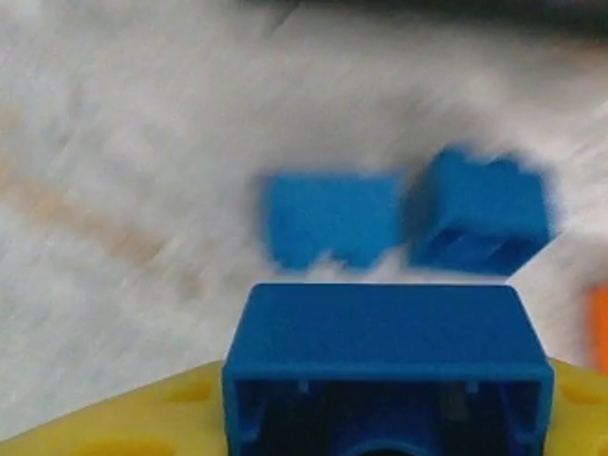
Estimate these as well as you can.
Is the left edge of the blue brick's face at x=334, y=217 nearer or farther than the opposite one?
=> nearer
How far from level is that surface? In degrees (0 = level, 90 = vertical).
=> 0°
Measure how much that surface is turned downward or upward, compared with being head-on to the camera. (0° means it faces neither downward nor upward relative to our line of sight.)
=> down by 4°
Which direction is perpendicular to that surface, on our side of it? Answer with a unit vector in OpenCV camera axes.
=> [0.15, 0.08, -0.98]
